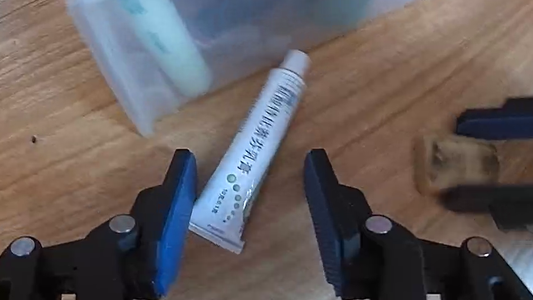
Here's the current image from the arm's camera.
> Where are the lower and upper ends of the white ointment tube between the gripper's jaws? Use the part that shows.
(207, 239) and (301, 52)
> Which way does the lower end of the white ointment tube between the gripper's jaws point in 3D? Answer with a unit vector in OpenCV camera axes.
[-0.41, 0.85, -0.34]
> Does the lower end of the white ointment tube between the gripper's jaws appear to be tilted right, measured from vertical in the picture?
No
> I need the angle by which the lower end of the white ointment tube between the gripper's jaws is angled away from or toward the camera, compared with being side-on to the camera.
22 degrees toward
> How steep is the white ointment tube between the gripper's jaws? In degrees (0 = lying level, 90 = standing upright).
0 degrees
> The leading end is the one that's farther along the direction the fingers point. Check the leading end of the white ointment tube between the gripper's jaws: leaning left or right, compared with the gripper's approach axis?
Right
